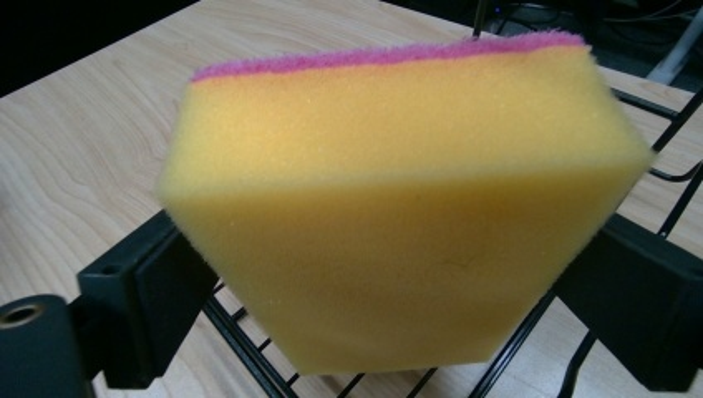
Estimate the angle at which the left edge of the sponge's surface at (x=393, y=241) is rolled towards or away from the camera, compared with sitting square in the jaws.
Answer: 1° towards the camera
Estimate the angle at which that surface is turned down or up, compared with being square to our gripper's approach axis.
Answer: 33° down
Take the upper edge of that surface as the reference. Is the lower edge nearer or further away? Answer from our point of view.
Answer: further away
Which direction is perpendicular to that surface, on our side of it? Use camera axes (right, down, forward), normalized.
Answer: x=0.03, y=0.77, z=-0.63
